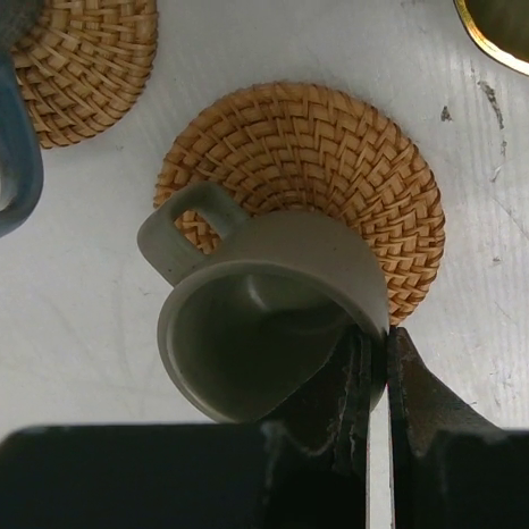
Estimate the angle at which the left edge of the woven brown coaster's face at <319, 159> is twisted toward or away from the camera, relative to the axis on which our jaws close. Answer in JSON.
{"direction": "toward", "degrees": 2}

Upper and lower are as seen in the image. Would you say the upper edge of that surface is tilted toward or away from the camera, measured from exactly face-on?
toward

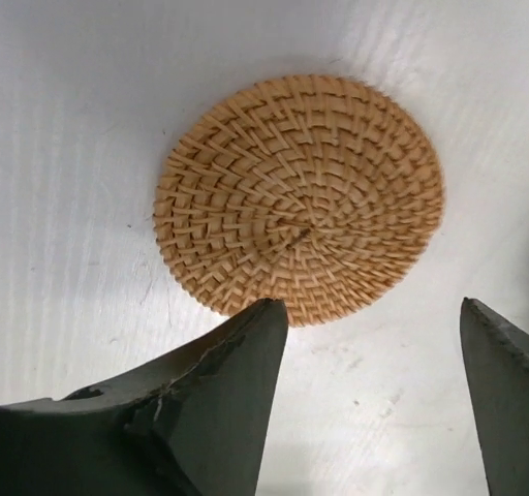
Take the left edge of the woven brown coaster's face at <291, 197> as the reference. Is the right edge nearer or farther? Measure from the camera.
farther

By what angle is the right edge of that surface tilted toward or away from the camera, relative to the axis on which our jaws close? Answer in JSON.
{"direction": "away", "degrees": 16}

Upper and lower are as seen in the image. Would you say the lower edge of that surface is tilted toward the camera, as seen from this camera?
no

